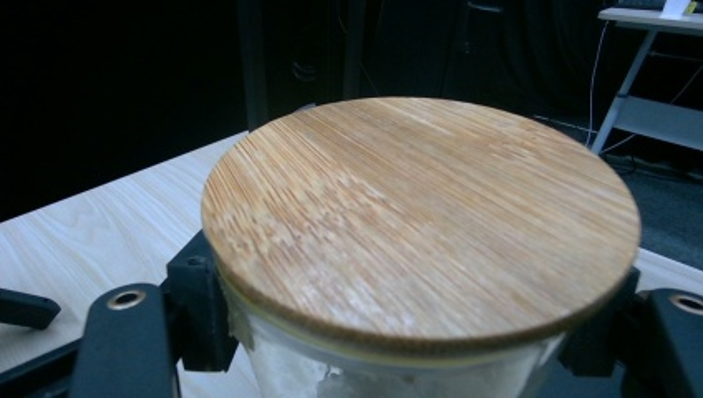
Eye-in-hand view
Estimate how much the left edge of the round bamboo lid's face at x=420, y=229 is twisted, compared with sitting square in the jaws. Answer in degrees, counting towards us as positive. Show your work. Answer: Normal (right, down, forward): (-0.01, -0.79, -0.61)
Line between the fingertips: (1.00, 0.01, 0.01)
Result: -1
